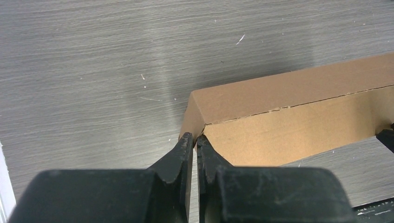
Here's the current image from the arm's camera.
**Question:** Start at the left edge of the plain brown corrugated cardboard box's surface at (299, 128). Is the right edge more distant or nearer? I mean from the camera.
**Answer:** More distant.

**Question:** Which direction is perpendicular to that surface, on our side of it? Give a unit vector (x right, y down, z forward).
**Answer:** (0.09, 0.06, -0.99)

